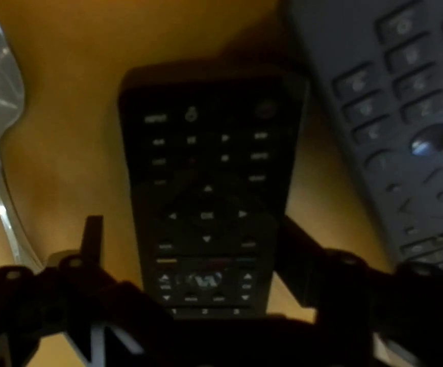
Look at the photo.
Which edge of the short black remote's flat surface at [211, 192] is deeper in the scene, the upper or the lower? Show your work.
Normal (right, down, forward): (0.12, 0.59, -0.80)
Result: lower
